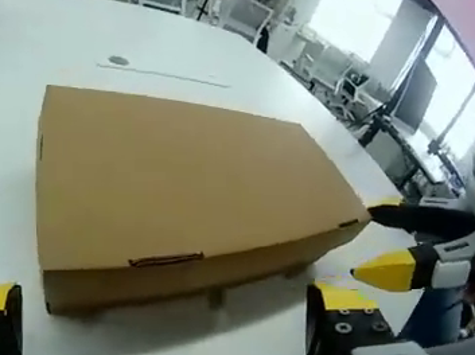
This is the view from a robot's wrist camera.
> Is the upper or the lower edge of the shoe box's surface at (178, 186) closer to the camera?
lower
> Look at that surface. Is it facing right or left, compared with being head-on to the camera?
right
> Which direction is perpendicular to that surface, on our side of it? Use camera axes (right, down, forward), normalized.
x=0.49, y=-0.66, z=-0.57
